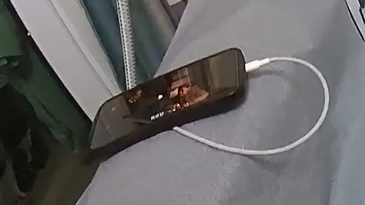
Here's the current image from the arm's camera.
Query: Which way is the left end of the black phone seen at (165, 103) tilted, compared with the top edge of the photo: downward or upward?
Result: Down
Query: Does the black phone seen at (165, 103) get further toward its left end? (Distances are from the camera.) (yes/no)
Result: Yes
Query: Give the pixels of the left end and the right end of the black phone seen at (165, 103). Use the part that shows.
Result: (85, 140) and (248, 71)
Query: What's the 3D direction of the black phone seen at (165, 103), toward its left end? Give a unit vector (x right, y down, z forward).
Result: [-0.90, 0.33, 0.28]
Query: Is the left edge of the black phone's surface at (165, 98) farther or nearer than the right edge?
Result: Farther
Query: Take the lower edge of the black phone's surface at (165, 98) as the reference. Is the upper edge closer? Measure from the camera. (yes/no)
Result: No
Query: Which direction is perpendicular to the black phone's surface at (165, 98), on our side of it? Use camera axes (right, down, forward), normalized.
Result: [-0.43, -0.73, -0.53]
